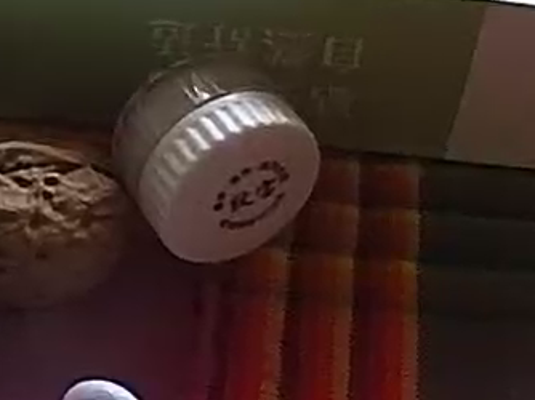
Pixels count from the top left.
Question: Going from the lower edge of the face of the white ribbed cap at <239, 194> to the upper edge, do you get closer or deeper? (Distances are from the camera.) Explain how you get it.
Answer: Normal (right, down, forward): x=0.50, y=0.62, z=-0.60
Result: Closer

